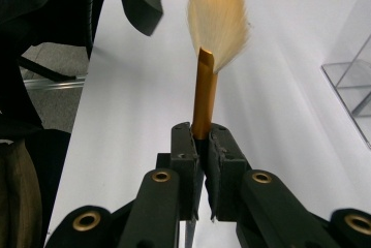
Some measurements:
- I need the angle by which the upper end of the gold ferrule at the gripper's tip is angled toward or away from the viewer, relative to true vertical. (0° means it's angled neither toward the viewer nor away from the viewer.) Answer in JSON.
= {"direction": "away", "degrees": 27}
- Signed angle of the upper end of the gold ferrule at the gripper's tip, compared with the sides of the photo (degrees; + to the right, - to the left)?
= 4
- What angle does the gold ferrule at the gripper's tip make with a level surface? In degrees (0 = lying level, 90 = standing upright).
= 63°
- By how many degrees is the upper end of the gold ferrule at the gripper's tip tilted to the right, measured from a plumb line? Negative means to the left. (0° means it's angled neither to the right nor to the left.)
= 3
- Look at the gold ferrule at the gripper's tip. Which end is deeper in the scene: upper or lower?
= Lower
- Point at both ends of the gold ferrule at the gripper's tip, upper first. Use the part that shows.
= [208, 48] and [201, 139]
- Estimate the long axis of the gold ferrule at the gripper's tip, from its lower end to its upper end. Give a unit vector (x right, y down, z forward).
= (0.03, -0.89, -0.46)
